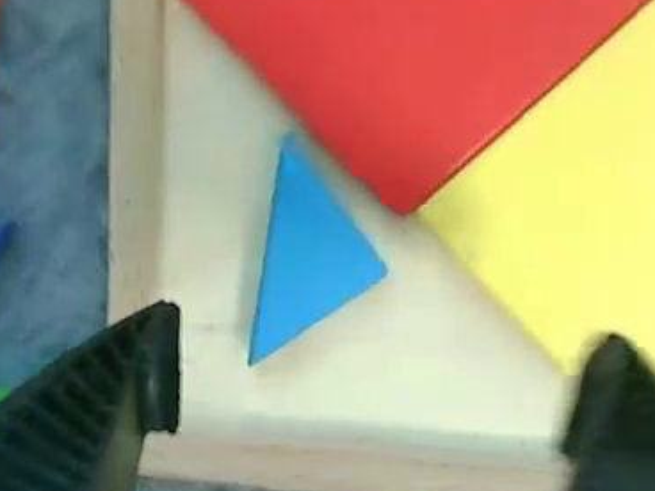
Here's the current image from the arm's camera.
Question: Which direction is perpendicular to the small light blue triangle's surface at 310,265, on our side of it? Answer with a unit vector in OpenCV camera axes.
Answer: x=-0.08, y=0.10, z=-0.99

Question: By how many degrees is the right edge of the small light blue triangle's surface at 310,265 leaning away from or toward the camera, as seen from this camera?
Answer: toward the camera by 6 deg

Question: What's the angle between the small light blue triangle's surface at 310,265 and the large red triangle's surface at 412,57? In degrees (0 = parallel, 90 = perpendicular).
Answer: 1 deg

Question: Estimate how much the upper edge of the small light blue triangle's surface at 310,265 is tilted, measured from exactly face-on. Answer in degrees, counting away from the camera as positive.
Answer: -7

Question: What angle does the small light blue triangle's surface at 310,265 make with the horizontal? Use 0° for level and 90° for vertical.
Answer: 2 deg

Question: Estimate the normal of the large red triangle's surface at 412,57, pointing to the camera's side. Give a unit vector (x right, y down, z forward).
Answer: x=-0.09, y=0.10, z=-0.99

